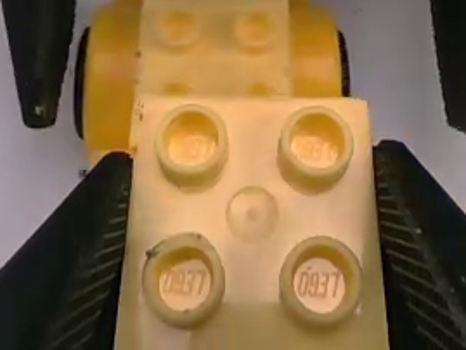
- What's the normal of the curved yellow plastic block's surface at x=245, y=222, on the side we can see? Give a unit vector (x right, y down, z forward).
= [-0.01, -0.15, -0.99]
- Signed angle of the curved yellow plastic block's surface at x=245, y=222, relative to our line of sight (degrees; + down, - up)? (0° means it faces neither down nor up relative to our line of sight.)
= -5
